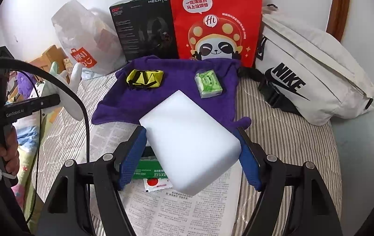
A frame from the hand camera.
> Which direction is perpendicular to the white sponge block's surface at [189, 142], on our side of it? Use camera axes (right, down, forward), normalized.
[-0.31, -0.39, -0.87]
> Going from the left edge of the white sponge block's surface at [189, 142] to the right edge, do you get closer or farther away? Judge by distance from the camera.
Closer.
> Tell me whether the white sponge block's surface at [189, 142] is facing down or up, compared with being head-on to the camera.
Up.
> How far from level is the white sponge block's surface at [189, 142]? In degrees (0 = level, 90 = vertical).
16 deg.
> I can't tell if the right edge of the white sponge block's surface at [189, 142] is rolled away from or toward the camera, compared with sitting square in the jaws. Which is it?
Toward.
